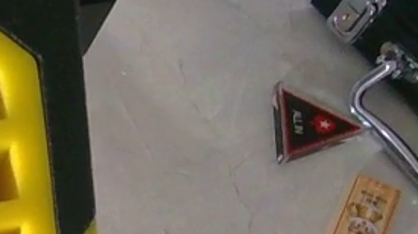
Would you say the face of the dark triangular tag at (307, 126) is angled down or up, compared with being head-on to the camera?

up

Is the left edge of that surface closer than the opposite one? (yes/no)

yes

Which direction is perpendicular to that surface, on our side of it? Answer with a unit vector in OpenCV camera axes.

(0.29, -0.60, -0.74)

